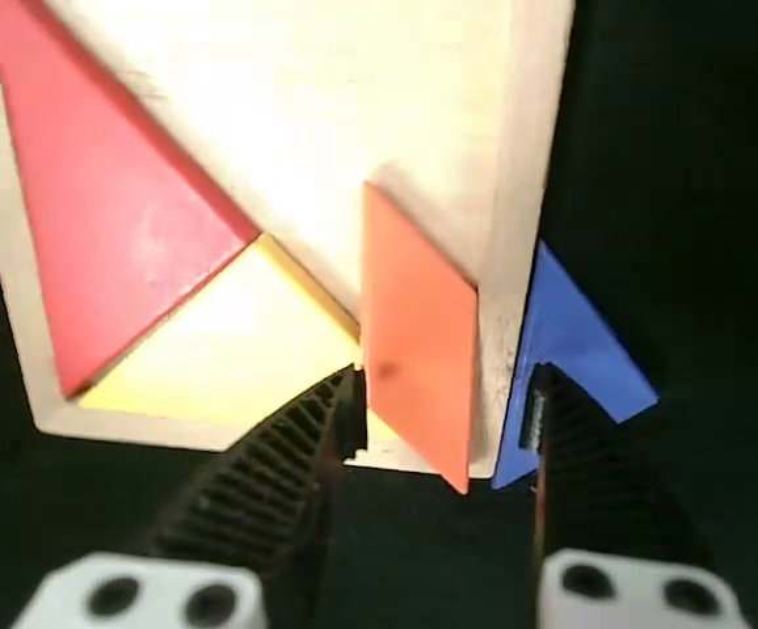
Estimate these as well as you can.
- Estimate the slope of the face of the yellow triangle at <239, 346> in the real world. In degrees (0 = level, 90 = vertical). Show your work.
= Normal (right, down, forward): x=-0.09, y=0.45, z=-0.89
Up: x=-0.11, y=0.44, z=-0.89
Result: 1°
